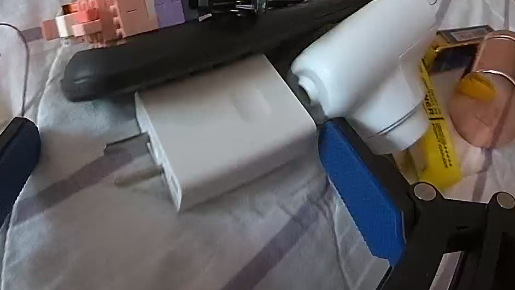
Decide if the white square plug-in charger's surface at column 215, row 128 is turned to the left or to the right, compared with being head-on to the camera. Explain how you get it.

Normal (right, down, forward): (0.26, -0.38, -0.89)
Result: Right.

